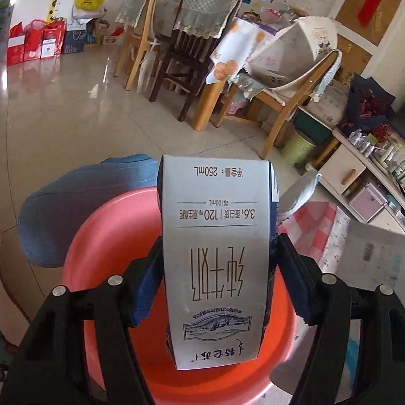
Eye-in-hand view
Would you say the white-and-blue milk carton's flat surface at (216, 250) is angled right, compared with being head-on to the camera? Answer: yes
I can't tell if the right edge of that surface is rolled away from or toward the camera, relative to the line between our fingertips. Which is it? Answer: away
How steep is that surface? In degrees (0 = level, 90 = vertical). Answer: 41 degrees
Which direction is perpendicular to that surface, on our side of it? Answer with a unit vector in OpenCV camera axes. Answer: [0.10, 0.01, -1.00]
